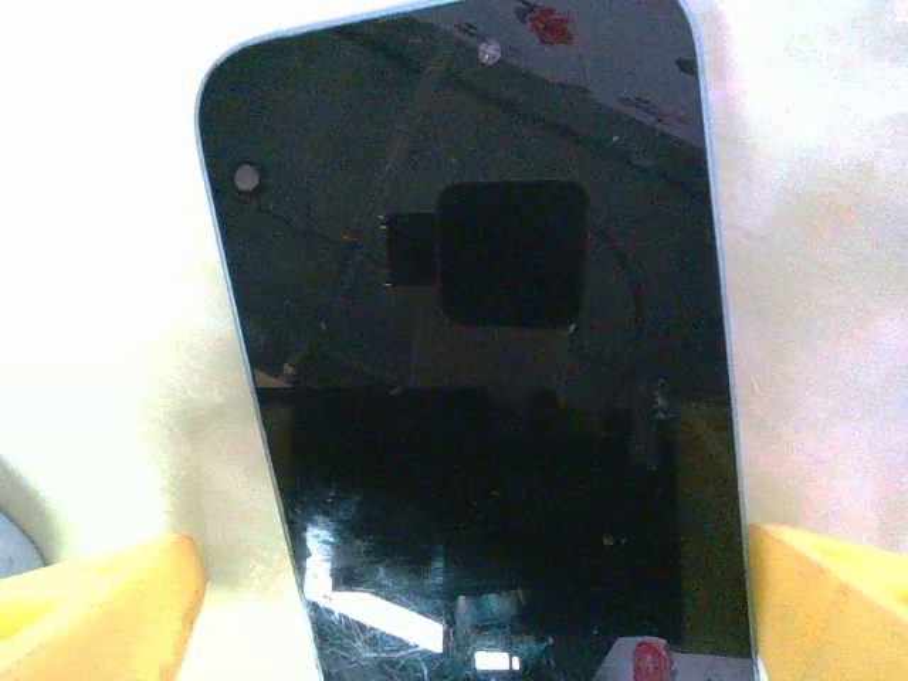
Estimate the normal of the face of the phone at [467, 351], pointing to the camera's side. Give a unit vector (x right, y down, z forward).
(-0.04, 0.15, -0.99)
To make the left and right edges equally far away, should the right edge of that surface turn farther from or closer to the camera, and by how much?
Turn it 1 degree farther from the camera
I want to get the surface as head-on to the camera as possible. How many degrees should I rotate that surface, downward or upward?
Turn it 10 degrees up
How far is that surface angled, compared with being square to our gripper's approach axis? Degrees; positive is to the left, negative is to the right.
2
